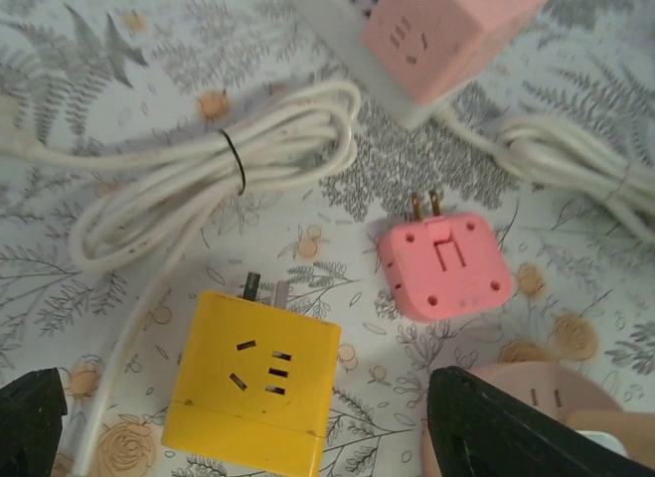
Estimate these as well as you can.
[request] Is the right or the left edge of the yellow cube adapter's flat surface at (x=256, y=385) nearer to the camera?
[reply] left
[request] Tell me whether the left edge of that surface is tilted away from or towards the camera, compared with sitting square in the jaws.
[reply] towards
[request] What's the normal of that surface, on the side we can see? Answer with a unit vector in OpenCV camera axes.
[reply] x=0.33, y=-0.33, z=-0.88
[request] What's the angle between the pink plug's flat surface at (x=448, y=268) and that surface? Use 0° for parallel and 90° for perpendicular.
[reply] 1°
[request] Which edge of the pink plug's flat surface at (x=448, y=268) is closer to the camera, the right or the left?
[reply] left
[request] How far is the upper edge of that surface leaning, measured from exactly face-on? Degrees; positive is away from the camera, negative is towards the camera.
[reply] 19
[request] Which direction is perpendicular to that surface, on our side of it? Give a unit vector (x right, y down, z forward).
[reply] x=0.32, y=-0.33, z=-0.89
